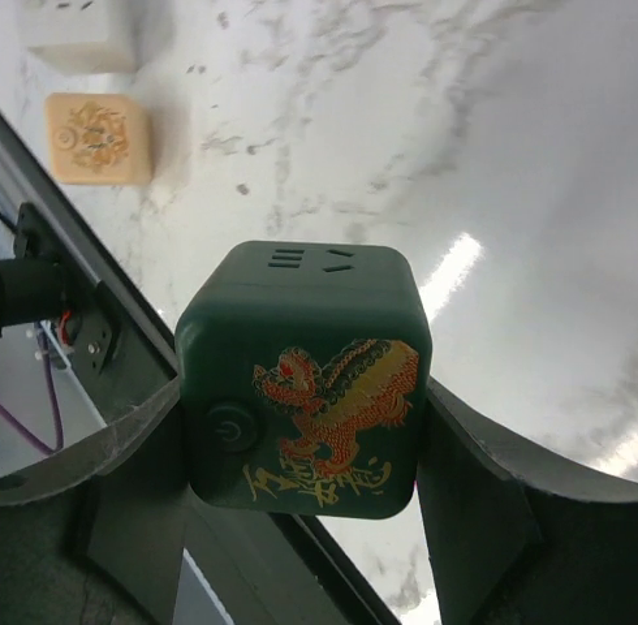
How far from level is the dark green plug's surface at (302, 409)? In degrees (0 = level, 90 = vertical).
37 degrees
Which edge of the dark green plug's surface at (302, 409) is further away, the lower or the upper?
lower
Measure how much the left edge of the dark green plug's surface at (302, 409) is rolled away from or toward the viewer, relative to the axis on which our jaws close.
away by 4 degrees
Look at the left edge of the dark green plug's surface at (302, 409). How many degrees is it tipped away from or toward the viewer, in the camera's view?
away by 5 degrees
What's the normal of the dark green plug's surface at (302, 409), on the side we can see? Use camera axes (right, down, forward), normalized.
x=-0.05, y=0.38, z=-0.93
